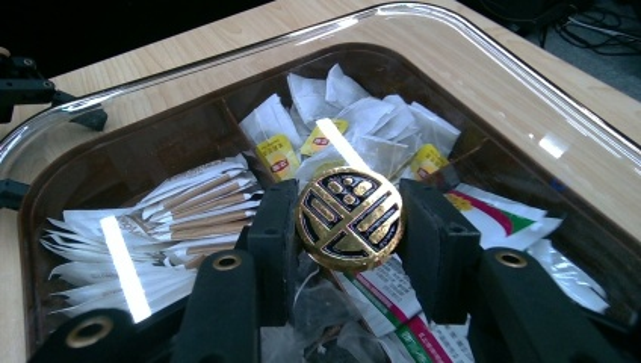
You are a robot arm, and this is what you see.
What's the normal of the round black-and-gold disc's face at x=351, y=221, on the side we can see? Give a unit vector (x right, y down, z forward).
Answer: [-0.04, -0.54, -0.84]
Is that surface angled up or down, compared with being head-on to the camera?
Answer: Up.
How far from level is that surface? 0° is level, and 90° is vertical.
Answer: 2°.
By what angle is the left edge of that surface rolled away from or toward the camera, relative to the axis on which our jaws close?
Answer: 3° away from the camera.
